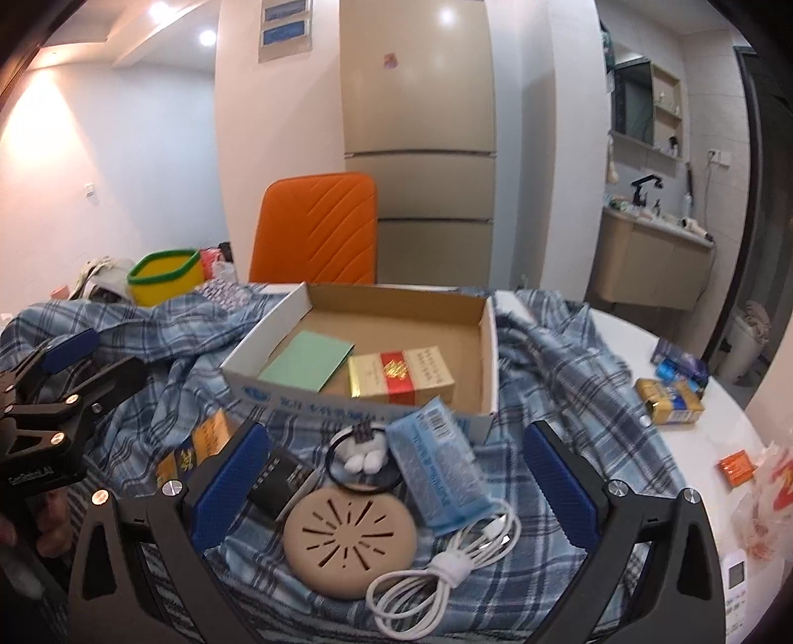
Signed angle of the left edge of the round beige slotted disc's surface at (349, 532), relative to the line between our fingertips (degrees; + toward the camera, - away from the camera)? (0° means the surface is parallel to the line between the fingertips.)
-1
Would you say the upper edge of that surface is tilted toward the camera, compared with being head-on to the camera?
No
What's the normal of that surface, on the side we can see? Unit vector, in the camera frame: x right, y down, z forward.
x=-0.02, y=-0.87, z=-0.50
